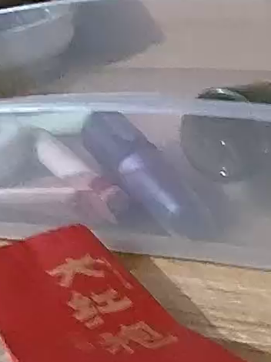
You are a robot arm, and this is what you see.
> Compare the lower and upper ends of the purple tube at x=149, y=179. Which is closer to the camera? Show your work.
Ends: upper x=89, y=117; lower x=208, y=241
Axis, lower to upper (right, down, forward): (-0.66, -0.68, -0.32)
Result: the upper end
